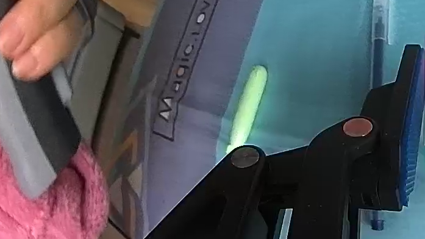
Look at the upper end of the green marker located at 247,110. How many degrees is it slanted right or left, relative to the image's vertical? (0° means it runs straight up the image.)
18° right
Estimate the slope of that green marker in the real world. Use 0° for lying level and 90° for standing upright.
2°
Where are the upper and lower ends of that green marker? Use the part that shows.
262,65 and 233,156
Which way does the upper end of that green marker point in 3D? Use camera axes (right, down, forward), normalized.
(0.37, -0.93, -0.03)
